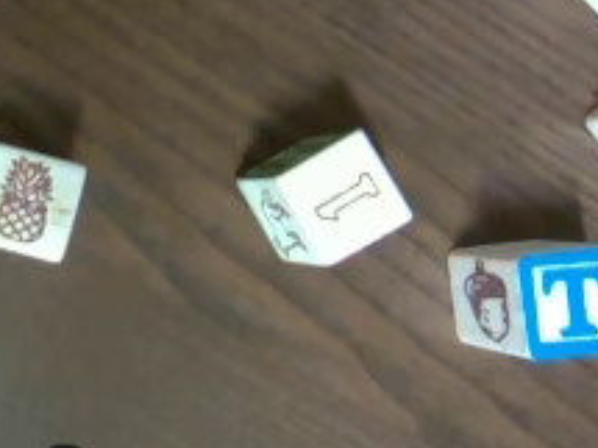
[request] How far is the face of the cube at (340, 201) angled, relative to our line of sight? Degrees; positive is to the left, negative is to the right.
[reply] -27
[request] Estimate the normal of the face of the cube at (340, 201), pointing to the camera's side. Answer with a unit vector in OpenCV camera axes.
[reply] x=0.43, y=0.04, z=-0.90
